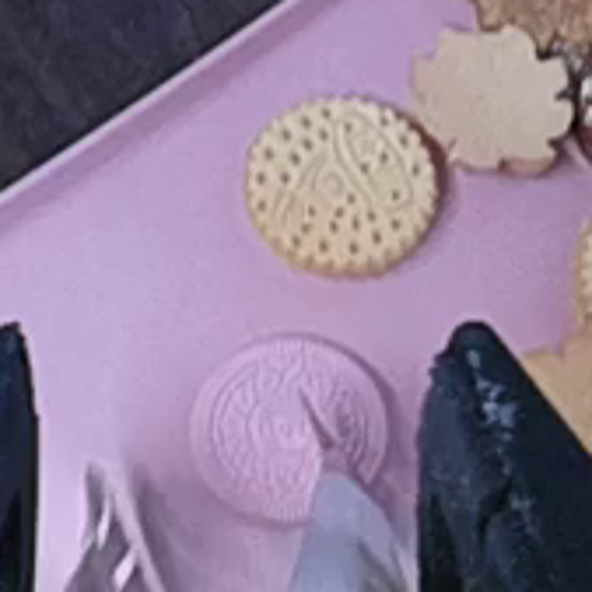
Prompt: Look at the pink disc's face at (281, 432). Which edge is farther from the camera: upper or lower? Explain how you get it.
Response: Normal (right, down, forward): [0.03, -0.26, -0.97]
Result: upper

